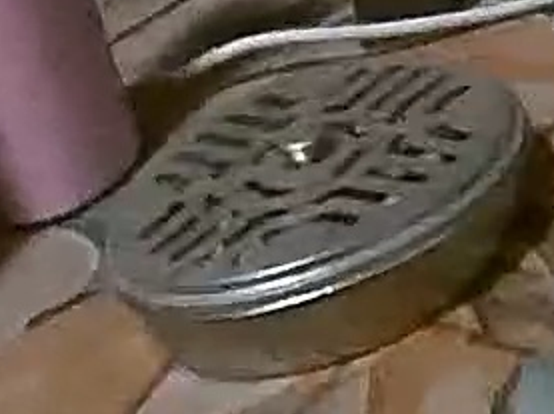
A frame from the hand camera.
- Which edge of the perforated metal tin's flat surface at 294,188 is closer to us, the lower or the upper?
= Lower.
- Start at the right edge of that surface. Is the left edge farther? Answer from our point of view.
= Yes.
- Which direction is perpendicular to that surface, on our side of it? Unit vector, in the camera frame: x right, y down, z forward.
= x=-0.30, y=-0.81, z=-0.51
